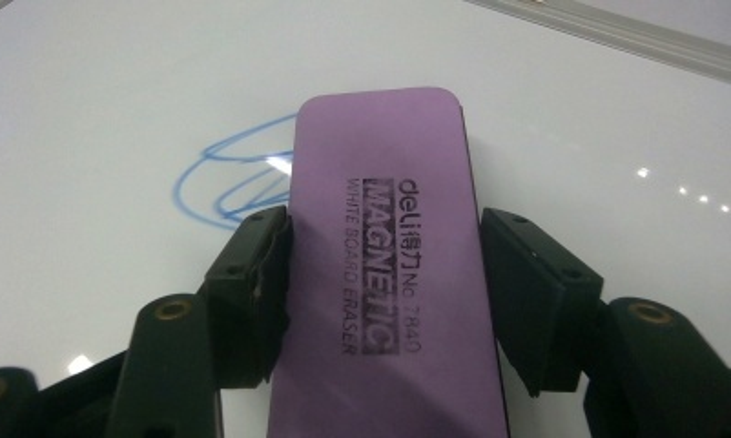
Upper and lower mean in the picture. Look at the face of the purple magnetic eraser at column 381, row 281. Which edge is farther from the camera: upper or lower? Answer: the upper edge
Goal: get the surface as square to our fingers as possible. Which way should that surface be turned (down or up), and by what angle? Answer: turn it 42° down
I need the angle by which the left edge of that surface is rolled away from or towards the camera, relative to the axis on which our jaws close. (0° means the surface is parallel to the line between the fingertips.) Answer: 7° away from the camera
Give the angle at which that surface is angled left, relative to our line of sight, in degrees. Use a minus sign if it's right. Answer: 2
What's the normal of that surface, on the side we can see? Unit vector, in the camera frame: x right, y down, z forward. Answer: [-0.07, -0.40, -0.92]
